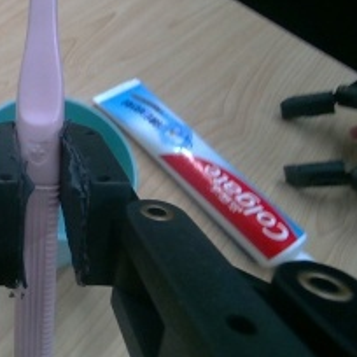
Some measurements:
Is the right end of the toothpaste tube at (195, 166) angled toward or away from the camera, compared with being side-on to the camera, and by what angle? 11° toward the camera
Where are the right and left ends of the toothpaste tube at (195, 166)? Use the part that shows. (297, 266) and (109, 83)
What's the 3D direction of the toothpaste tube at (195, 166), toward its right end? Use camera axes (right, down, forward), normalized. x=0.66, y=0.73, z=-0.18
